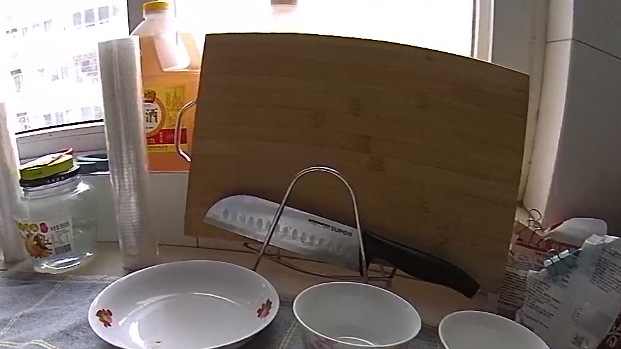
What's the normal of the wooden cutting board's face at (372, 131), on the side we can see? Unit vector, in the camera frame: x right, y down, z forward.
[-0.17, -0.10, -0.98]
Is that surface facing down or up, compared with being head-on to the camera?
Up.
